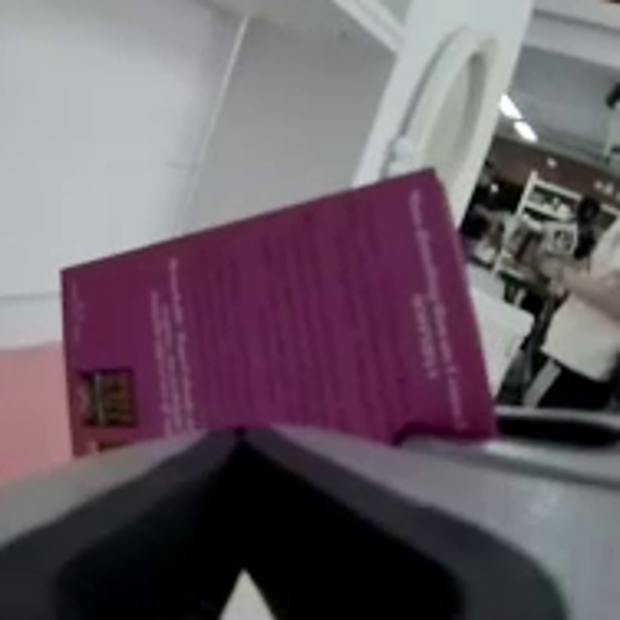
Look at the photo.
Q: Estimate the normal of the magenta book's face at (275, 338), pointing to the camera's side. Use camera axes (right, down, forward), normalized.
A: (-0.33, 0.03, -0.94)
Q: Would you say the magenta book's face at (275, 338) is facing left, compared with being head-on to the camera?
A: Yes
